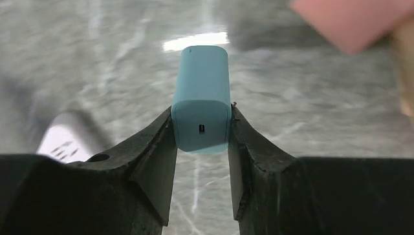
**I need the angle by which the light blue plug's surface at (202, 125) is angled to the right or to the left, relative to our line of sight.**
left by 2 degrees

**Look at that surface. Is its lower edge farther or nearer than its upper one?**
farther

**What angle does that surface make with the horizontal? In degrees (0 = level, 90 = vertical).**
20 degrees

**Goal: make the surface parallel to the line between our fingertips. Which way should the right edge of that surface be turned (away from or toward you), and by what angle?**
turn it toward me by 1 degree

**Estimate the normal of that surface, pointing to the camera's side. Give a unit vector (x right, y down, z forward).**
(-0.02, 0.66, -0.75)

